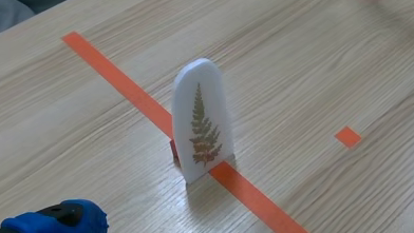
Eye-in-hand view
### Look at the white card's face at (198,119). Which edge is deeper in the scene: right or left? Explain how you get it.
Normal (right, down, forward): (0.54, 0.47, -0.69)
Result: the right edge

